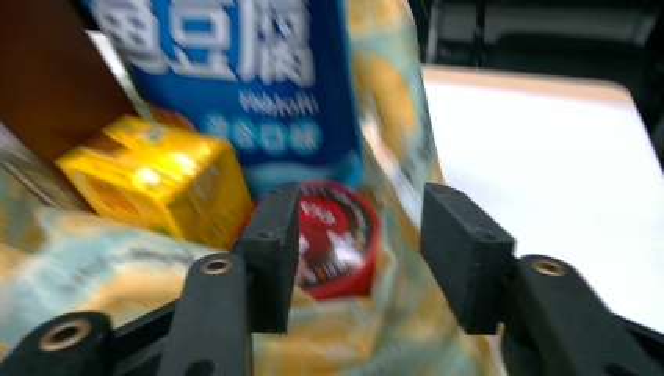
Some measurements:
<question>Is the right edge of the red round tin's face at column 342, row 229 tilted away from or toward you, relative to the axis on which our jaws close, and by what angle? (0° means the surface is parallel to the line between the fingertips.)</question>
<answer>2 degrees away from me</answer>
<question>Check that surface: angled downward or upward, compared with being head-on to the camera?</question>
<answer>upward</answer>
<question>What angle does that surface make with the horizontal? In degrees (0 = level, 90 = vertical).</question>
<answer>6 degrees</answer>
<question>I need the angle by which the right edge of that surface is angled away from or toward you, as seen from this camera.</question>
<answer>5 degrees away from me</answer>
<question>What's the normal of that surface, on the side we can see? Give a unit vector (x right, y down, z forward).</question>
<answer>x=0.05, y=-0.73, z=-0.68</answer>
